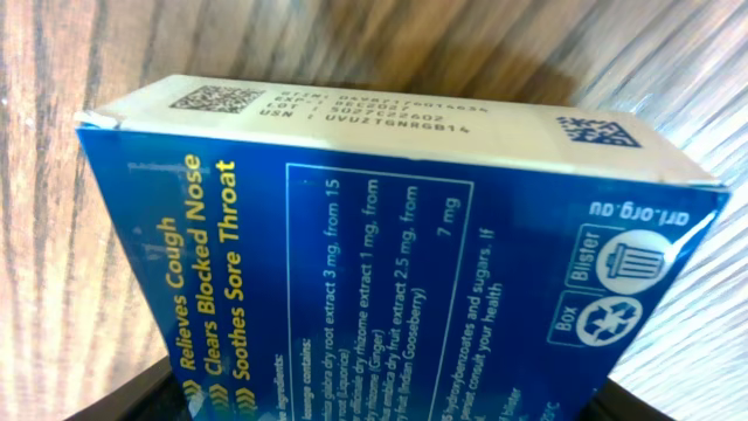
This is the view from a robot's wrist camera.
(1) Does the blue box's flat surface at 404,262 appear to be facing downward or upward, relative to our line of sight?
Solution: down
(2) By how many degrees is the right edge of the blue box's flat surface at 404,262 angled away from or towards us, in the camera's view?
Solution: 0 degrees
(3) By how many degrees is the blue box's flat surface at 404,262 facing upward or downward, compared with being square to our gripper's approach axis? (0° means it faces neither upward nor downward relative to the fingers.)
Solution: 2 degrees down
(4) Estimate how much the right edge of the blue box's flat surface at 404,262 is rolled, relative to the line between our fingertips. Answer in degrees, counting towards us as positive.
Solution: 4
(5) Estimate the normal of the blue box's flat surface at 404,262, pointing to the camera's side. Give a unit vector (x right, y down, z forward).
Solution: x=-0.08, y=0.44, z=-0.89
